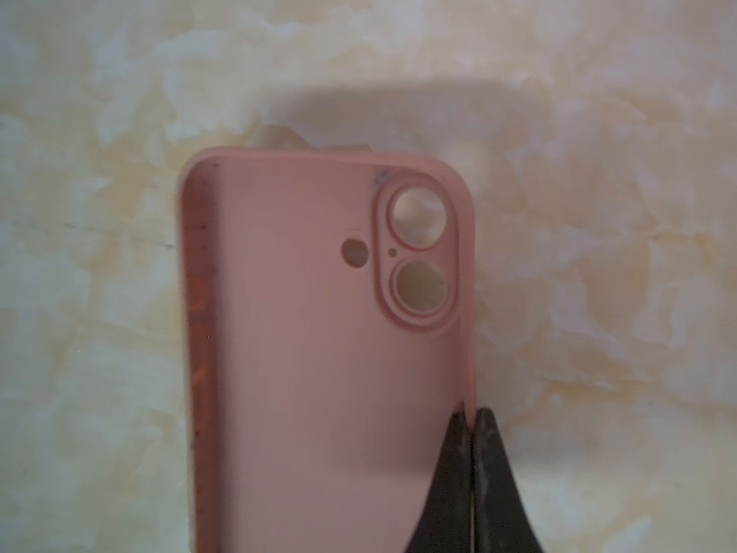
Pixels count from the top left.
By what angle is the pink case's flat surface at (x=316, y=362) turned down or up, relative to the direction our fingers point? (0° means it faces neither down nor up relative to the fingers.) up by 25 deg
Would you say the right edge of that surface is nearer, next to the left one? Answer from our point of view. yes
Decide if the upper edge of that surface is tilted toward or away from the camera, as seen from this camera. toward the camera
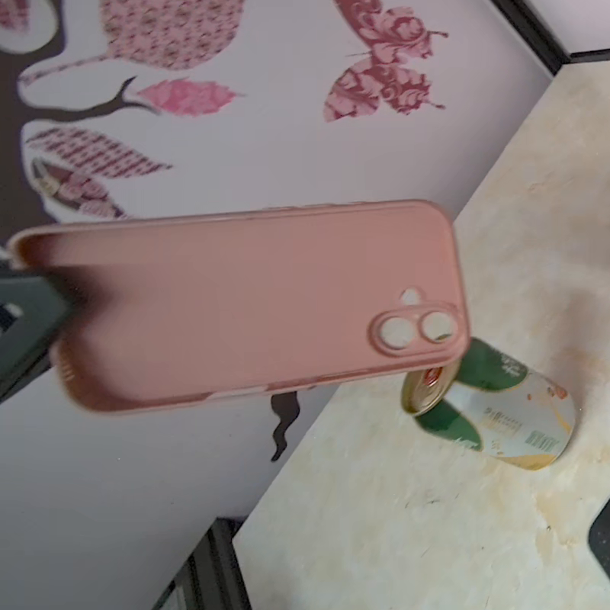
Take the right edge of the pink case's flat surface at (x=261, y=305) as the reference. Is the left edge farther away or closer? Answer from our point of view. farther away
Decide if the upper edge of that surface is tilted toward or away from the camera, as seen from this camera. toward the camera
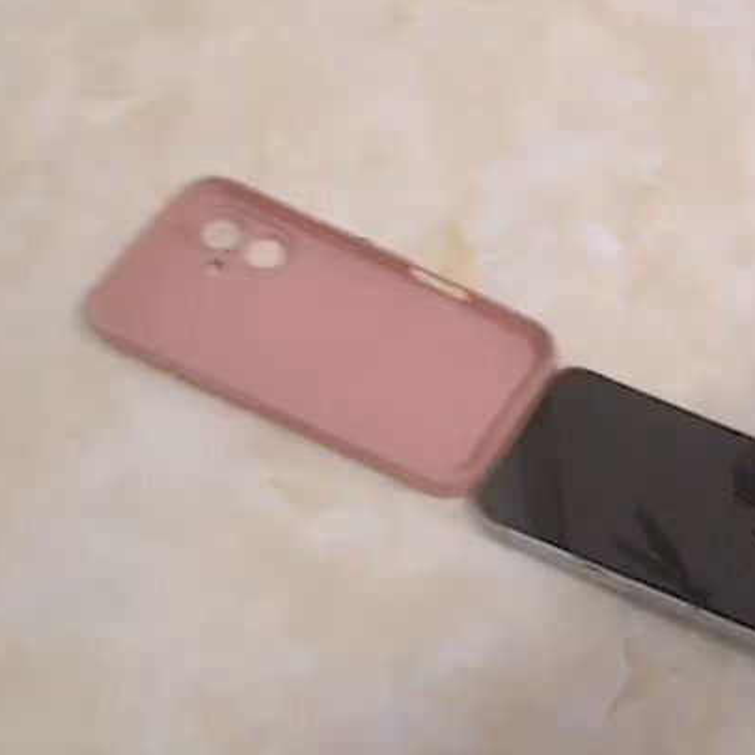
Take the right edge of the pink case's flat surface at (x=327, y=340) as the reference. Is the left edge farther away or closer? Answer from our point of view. farther away
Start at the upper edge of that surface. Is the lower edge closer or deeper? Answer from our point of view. closer
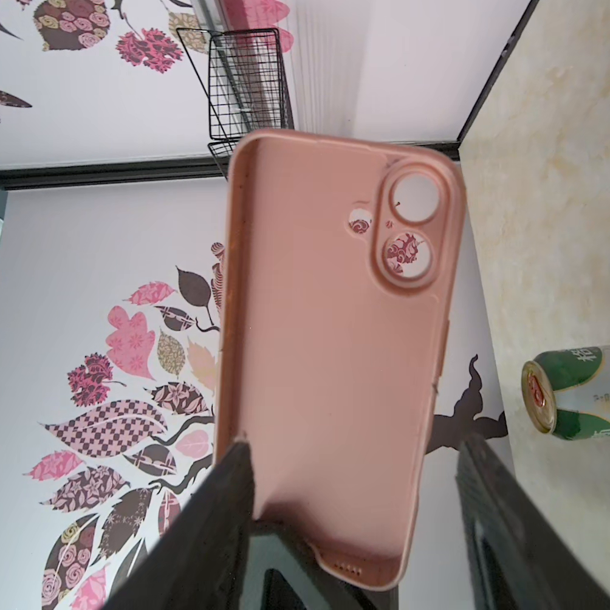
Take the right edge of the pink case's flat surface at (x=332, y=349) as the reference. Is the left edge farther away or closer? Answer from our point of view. farther away
